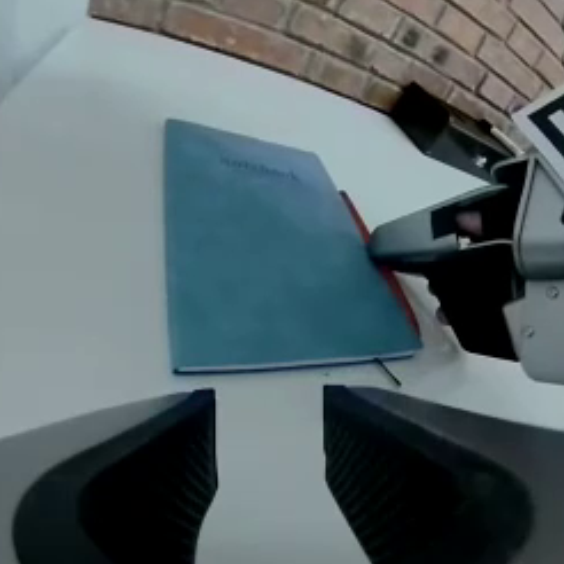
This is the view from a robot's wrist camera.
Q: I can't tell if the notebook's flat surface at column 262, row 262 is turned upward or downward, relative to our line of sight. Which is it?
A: Up.
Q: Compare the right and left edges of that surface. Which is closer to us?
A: Left.
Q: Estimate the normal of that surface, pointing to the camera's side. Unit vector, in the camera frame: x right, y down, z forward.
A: x=0.39, y=-0.57, z=-0.72
